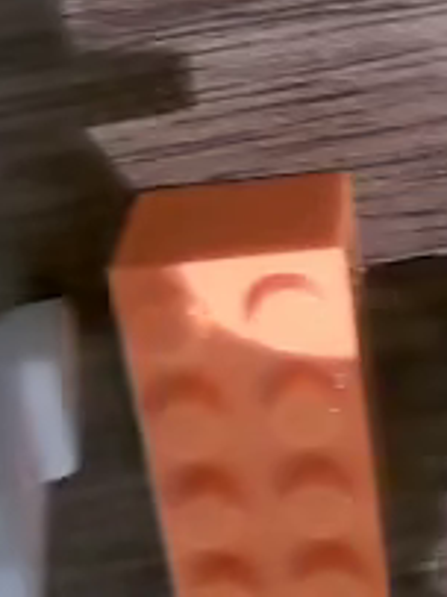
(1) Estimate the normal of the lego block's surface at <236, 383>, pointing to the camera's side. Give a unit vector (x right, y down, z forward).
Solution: [-0.11, 0.50, -0.86]
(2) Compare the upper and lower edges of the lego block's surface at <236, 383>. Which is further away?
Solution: lower
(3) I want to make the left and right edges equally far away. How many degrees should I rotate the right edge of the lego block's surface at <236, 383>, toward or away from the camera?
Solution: turn it away from the camera by 6°
